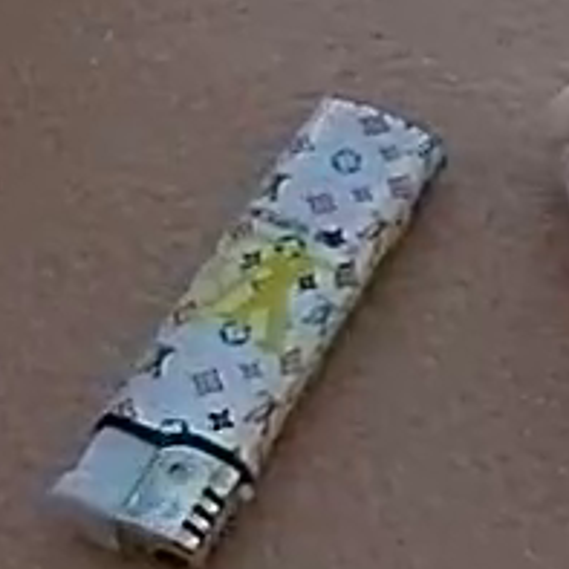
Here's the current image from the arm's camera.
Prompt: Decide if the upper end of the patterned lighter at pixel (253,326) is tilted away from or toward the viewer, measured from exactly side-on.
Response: Away

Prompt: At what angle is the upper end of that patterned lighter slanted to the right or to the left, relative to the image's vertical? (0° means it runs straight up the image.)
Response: 30° right

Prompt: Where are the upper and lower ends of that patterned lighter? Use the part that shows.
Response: (385,103) and (127,553)

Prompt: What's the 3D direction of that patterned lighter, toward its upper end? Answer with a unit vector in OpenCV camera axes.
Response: [0.43, -0.74, 0.52]

